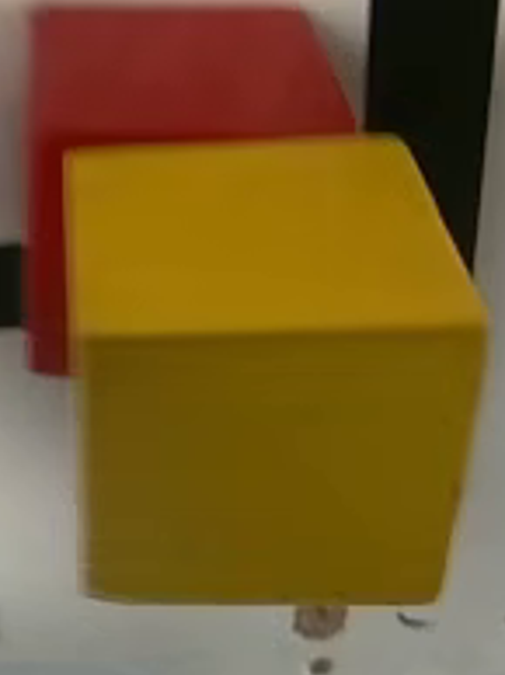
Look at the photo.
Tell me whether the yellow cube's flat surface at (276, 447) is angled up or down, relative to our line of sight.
down

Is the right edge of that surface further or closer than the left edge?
further

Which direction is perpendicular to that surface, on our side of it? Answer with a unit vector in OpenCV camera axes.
x=0.11, y=0.56, z=-0.82

